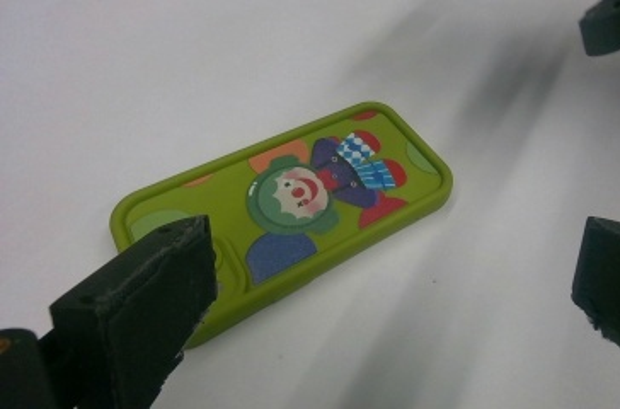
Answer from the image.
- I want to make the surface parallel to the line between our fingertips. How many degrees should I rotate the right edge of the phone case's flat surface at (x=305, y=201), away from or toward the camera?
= turn it toward the camera by 5 deg
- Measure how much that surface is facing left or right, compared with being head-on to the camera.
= left by 2 deg
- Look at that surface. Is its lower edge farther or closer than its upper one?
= closer
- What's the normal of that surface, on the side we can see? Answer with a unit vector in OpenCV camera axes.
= x=-0.02, y=-0.55, z=-0.83
